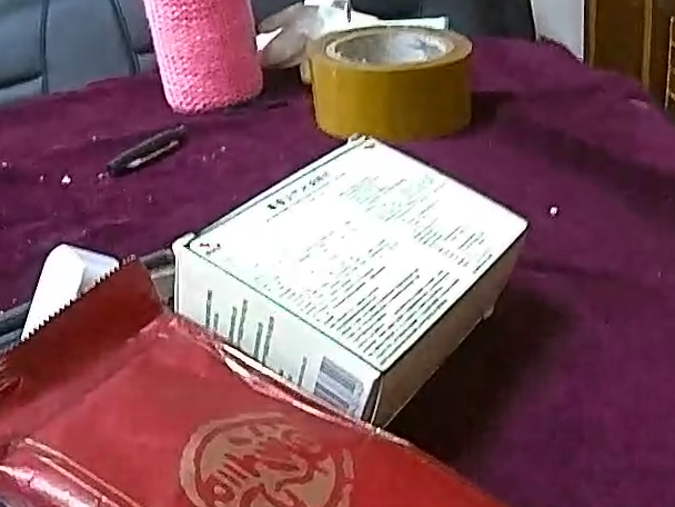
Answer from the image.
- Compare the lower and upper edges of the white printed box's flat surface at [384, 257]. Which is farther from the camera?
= the upper edge
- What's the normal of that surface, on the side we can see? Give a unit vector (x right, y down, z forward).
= (0.16, -0.75, -0.64)
